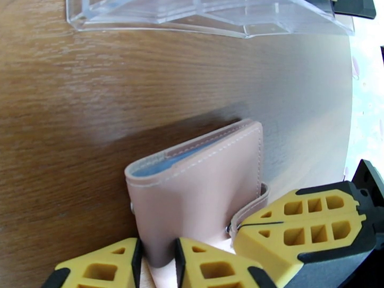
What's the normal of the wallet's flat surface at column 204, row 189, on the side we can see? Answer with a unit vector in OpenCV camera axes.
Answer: (0.65, 0.21, -0.73)
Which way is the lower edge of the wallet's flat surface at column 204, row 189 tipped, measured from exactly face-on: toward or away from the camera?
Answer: Away from the camera.
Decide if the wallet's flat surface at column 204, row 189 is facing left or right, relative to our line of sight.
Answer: Right.
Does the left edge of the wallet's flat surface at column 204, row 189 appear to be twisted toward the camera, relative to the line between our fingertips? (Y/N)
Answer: Y
